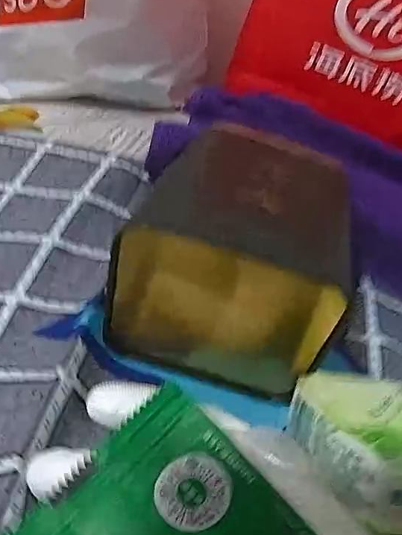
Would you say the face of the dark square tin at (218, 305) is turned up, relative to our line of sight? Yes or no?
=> no
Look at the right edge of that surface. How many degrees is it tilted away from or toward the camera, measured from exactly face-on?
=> toward the camera by 15 degrees
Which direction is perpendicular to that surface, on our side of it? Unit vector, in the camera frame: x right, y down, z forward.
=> (-0.23, 0.55, -0.80)
